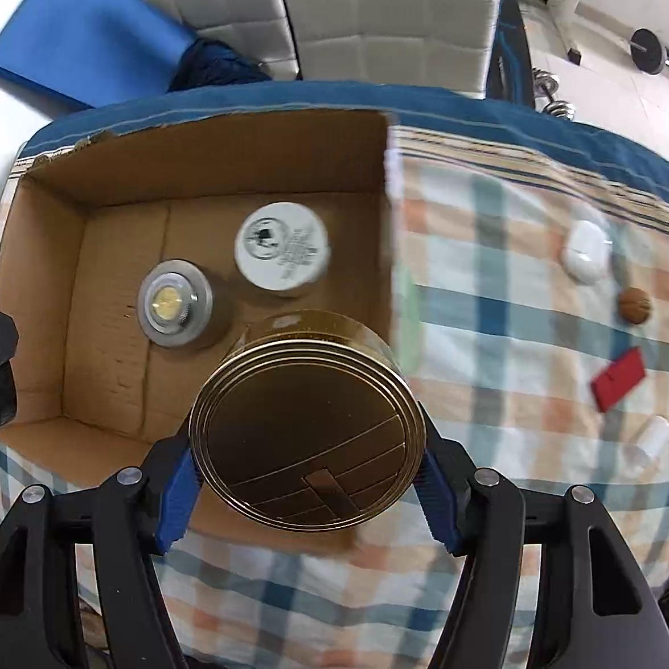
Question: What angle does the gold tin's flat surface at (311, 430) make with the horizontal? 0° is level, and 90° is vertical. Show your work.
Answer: Normal (right, down, forward): (0.02, 0.14, -0.99)
Up: (-0.13, -0.08, -0.99)
Result: 15 degrees

